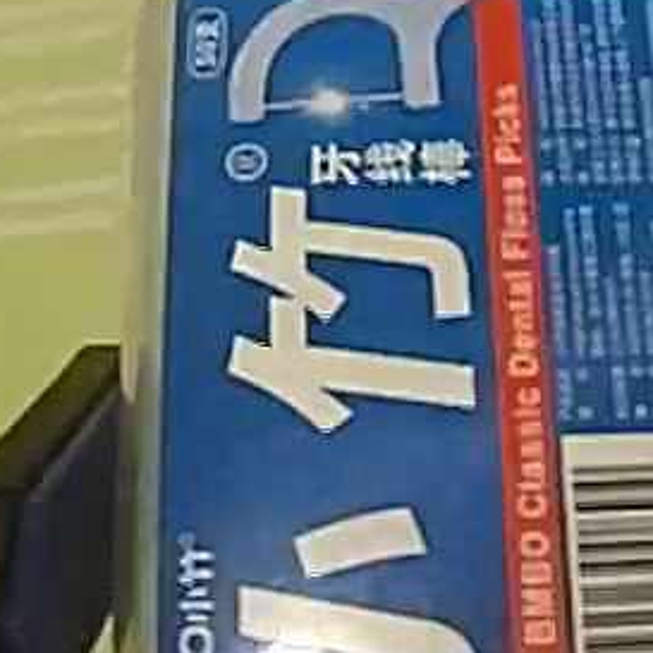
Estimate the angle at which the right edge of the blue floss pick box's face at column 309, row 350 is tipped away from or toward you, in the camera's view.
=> Toward by 4 degrees
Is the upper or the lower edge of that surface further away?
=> Upper
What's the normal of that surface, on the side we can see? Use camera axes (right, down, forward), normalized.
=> (-0.06, -0.40, -0.91)
